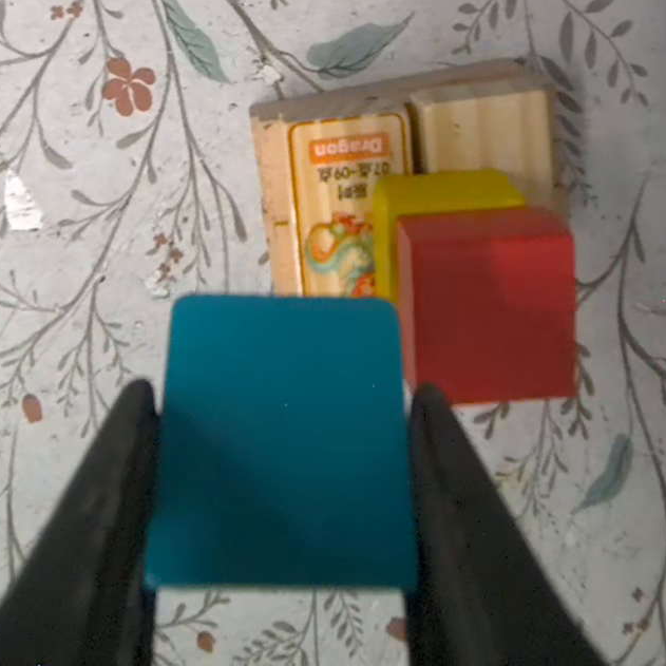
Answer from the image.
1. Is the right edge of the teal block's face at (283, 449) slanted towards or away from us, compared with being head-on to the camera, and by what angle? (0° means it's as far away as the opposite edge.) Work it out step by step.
Normal (right, down, forward): (0.08, -0.12, -0.99)
Result: away by 1 deg
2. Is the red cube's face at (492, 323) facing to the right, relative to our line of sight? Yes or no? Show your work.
Normal (right, down, forward): (0.07, 0.47, -0.88)
Result: yes
